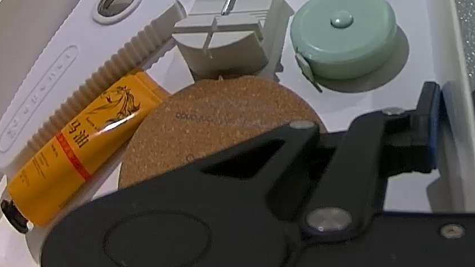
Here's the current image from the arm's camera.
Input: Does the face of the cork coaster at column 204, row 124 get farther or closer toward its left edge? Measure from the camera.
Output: Farther.
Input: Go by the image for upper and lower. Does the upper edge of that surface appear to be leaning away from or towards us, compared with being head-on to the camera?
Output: Away.
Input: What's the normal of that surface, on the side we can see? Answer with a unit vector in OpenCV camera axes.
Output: (-0.37, -0.52, -0.77)
